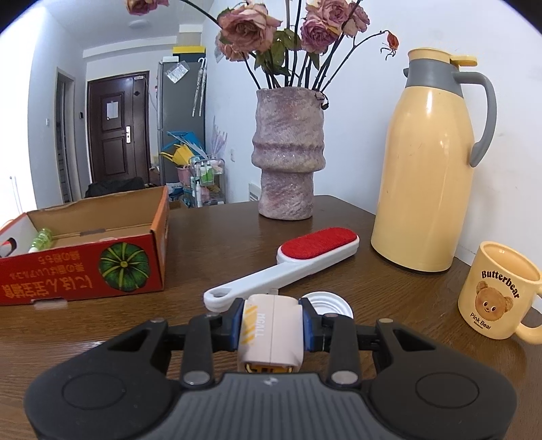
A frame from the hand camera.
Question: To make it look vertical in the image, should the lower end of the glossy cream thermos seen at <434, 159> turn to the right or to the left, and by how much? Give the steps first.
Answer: Ends: lower <408, 269>; upper <439, 48>
Result: Turn it to the right by 8°

